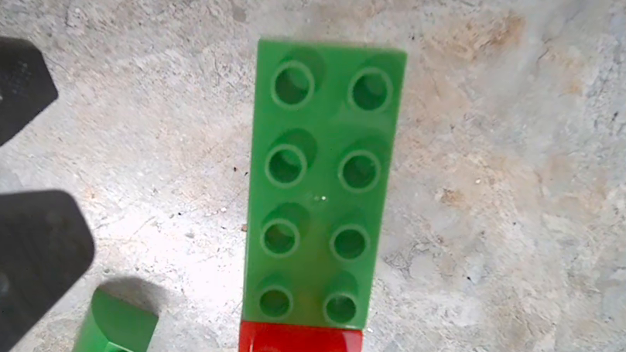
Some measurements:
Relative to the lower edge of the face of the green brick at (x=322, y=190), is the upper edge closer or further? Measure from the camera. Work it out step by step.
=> Normal (right, down, forward): [0.07, 0.30, -0.95]
Result: Closer.
